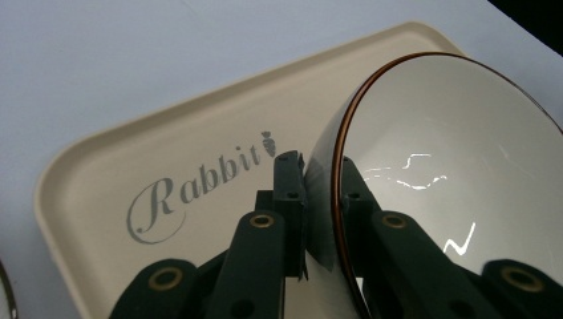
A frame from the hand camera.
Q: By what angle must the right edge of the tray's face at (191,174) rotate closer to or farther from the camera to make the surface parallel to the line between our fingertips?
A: Turn it closer to the camera by 16 degrees.
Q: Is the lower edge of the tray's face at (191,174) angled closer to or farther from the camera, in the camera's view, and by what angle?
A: Closer by 25 degrees.
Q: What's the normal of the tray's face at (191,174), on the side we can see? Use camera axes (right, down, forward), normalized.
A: x=0.28, y=-0.47, z=-0.84
